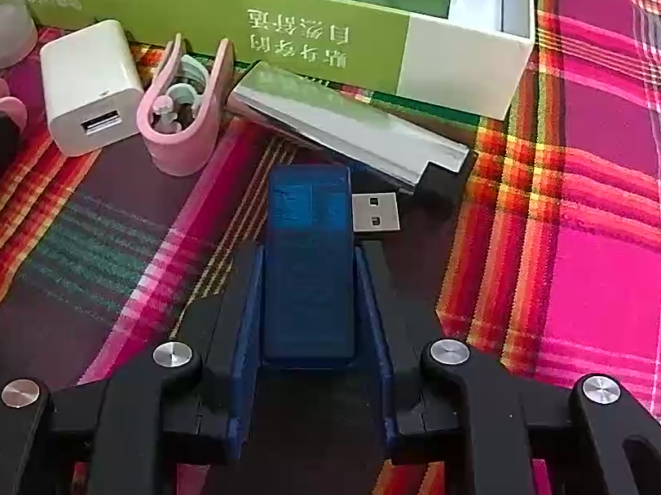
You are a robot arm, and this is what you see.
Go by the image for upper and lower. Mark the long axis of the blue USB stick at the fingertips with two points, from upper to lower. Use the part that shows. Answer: (310,165) and (307,369)
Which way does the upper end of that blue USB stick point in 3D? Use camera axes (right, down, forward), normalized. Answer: (-0.01, -0.92, 0.40)
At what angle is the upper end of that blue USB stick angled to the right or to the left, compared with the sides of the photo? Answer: 1° right
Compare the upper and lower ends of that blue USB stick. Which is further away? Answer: upper
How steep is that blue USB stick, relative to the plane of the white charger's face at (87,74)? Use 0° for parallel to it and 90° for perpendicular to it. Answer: 1°
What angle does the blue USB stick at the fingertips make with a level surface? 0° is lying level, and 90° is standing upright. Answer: 2°
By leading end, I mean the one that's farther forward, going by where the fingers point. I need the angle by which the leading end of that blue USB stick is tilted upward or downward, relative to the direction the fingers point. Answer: 39° up
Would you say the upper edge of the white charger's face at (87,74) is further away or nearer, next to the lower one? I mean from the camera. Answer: further away
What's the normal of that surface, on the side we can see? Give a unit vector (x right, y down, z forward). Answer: (-0.01, -0.42, -0.91)
